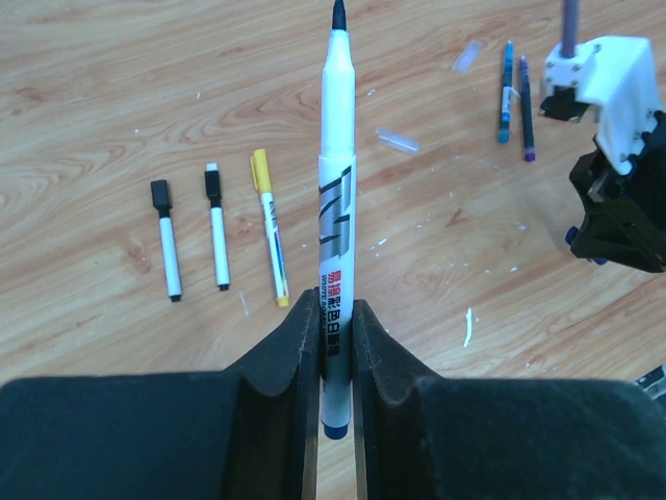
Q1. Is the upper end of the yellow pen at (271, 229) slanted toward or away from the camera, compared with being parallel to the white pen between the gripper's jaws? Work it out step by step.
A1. Ends: upper (257, 149); lower (285, 306)
Axis, lower to upper (right, down, forward): [-0.20, -0.95, 0.22]
Other ends: upper (337, 0); lower (337, 439)
Other axis, lower to upper: [0.00, -0.94, -0.35]
Result: away from the camera

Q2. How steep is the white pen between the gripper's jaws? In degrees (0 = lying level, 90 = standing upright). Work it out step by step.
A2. Ends: upper (337, 0); lower (337, 439)
Axis, lower to upper (right, down, forward): [0.00, -0.94, -0.35]
Up: [0.10, -0.24, -0.97]
Result: 34°

